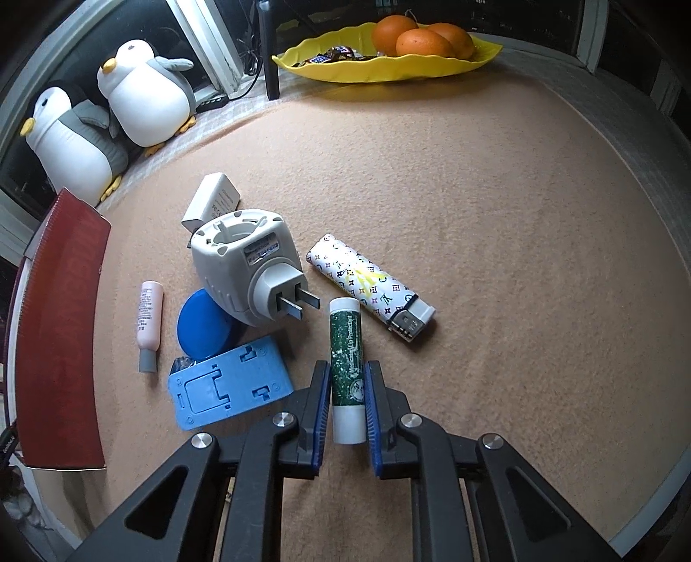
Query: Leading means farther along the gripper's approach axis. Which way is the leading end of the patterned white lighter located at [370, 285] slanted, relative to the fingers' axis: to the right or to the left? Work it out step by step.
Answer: Ends: left [315, 242]; right [424, 328]
Axis, right to left (right, down, forward): (-0.72, -0.58, 0.39)
Fingers: (0.00, -0.19, 0.98)
Result: left
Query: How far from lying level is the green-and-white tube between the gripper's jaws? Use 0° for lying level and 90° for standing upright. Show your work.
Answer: Ends: upper [345, 297]; lower [347, 444]
Axis, lower to upper (right, down, forward): (-0.01, -0.91, 0.42)
Up: (-0.17, -0.39, -0.90)
Result: 1°
